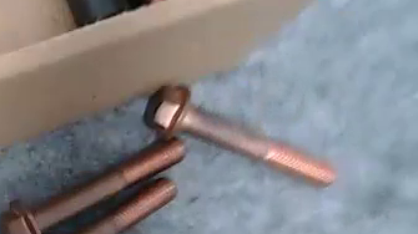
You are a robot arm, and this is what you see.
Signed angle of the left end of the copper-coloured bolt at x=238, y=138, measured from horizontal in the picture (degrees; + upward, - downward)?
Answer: 22
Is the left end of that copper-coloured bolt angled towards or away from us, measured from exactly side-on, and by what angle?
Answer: towards us by 23°
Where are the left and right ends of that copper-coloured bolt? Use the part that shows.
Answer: x=148, y=102 and x=335, y=178
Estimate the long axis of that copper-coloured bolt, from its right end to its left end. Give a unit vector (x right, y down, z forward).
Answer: x=-0.86, y=-0.39, z=-0.32
